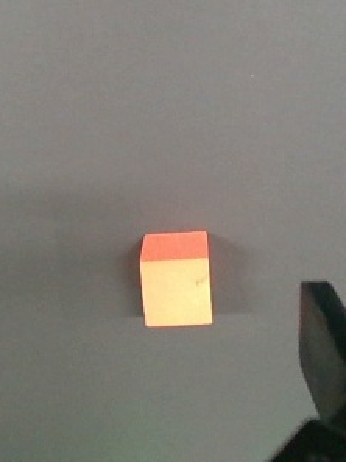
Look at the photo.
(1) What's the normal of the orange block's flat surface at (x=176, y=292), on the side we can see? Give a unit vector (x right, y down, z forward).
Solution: (-0.05, 0.34, -0.94)
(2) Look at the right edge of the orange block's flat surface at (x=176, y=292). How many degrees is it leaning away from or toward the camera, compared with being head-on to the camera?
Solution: 3° toward the camera
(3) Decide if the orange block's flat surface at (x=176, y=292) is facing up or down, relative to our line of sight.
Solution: down
